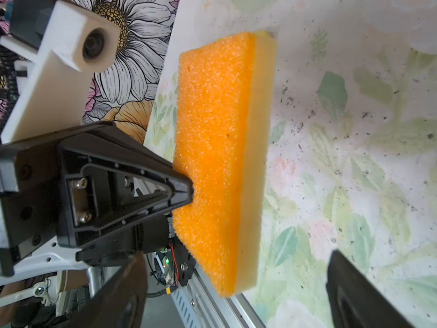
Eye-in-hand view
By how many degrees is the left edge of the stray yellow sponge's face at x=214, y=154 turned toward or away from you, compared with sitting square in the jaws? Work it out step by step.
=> Normal (right, down, forward): x=-0.80, y=0.07, z=-0.59
Line between the fingertips: x=1.00, y=0.00, z=-0.07
Result: away from me by 49°
